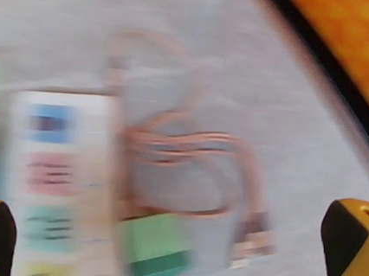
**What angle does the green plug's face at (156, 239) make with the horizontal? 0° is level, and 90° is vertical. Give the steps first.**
Normal (right, down, forward): [0.23, -0.55, -0.80]
Up: [0.23, -0.49, -0.84]
Result: 4°

